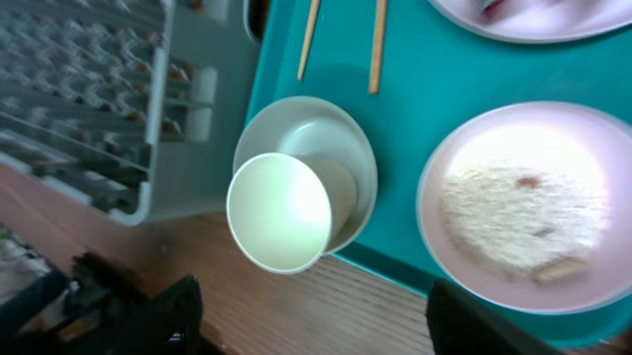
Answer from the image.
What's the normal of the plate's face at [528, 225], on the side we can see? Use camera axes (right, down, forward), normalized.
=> x=-0.44, y=-0.08, z=-0.89
